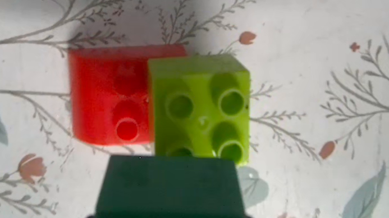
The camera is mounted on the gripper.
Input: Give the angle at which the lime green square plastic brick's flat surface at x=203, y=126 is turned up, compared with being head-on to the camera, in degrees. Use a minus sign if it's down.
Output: -23
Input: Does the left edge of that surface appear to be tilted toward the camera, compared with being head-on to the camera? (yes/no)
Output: Yes
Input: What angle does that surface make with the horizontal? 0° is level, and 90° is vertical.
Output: 1 deg
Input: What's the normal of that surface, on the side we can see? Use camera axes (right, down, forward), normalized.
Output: x=0.16, y=0.35, z=-0.92
